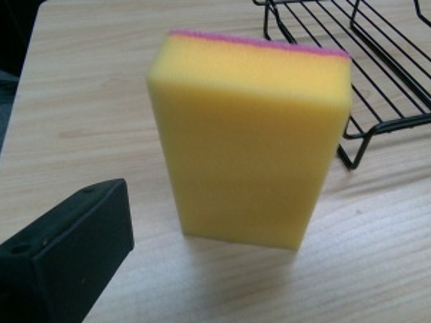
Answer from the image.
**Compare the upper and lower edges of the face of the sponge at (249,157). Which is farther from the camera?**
lower

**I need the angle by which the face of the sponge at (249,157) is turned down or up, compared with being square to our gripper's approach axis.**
31 deg down

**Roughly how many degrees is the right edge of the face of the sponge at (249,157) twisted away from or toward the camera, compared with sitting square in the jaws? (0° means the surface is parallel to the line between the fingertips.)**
7 deg toward

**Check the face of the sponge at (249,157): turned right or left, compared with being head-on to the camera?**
left

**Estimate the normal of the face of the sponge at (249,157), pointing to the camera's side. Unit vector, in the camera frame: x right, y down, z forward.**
[-0.20, 0.74, -0.64]

